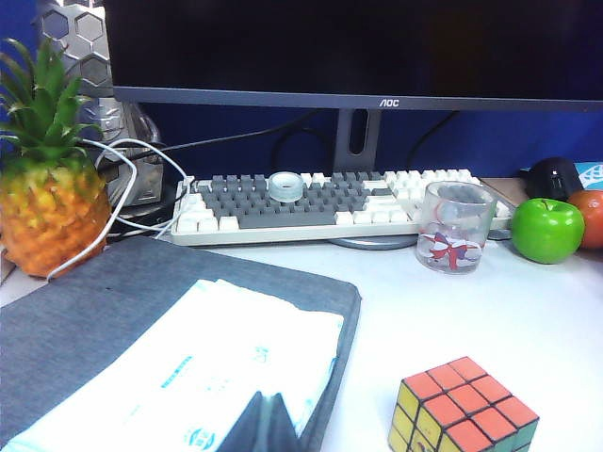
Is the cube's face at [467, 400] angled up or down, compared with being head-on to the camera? up
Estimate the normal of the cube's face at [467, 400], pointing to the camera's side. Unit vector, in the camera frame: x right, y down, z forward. (0.03, -0.90, -0.43)
